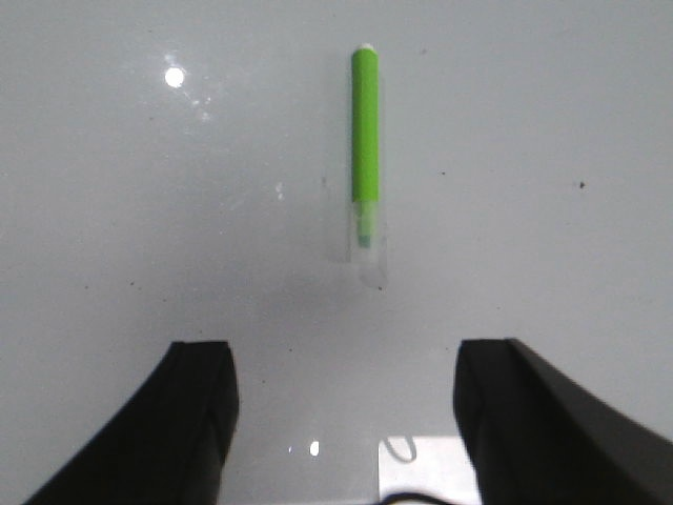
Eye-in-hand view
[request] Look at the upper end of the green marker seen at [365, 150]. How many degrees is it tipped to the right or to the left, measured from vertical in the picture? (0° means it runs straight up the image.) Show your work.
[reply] Ends: upper [365, 44]; lower [365, 248]
Result: 0°.
